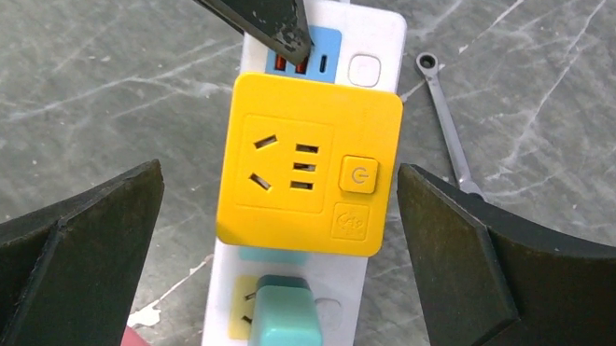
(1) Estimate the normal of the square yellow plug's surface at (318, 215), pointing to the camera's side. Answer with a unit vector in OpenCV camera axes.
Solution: (0.08, 0.22, -0.97)
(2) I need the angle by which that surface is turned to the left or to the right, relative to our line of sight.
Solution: 7° to the right.
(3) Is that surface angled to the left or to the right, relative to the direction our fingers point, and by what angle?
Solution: 5° to the right.
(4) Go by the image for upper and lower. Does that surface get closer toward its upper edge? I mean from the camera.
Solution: Yes.
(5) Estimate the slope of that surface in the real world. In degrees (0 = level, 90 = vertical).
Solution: 25°.
